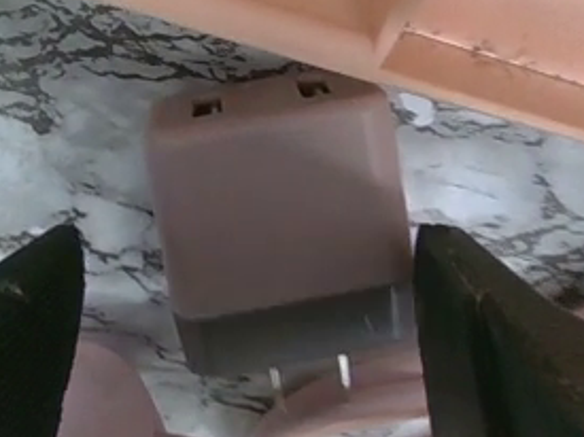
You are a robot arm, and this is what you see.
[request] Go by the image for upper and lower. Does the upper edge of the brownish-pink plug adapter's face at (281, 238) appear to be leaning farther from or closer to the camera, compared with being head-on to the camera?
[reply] closer
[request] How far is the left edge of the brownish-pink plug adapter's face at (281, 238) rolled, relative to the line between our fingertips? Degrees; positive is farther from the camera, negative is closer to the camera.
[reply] -3
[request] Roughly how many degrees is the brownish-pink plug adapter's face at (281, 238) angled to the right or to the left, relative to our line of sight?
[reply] 4° right
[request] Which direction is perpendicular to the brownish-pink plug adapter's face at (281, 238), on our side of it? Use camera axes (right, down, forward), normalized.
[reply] (0.07, 0.33, -0.94)
